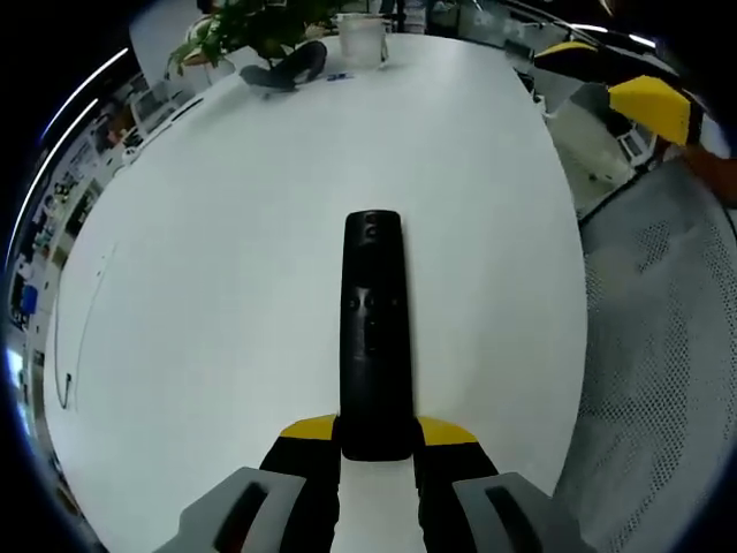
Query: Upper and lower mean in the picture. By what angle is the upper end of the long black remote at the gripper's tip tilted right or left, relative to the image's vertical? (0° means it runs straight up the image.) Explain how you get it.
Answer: Ends: upper (373,210); lower (374,461)
Result: 0°.
